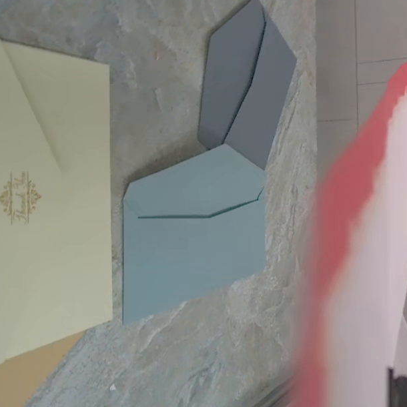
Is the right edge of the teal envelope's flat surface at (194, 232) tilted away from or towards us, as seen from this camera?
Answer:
Away.
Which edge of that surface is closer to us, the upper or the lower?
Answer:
Upper.
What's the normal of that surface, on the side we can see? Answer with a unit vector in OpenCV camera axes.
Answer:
x=0.72, y=0.07, z=-0.69
